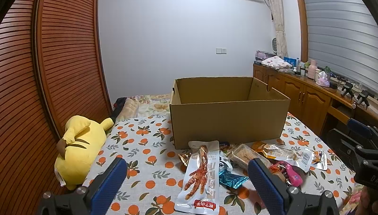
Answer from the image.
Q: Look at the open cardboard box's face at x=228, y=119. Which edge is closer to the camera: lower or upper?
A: upper
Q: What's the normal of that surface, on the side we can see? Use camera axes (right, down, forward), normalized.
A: [0.06, 0.45, -0.89]
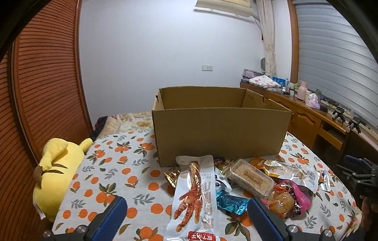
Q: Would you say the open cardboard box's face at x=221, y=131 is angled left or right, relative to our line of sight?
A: right
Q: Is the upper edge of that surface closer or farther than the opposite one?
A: closer
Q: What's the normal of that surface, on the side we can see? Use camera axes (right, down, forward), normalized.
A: [0.15, 0.41, -0.90]
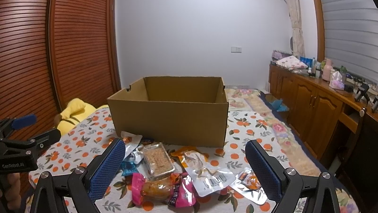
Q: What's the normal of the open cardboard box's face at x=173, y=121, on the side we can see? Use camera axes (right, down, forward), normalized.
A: [-0.15, 0.45, -0.88]
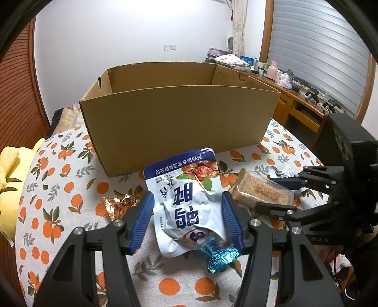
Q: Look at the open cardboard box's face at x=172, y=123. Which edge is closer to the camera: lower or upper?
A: upper
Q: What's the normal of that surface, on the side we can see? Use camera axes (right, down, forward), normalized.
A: [0.37, 0.68, -0.63]
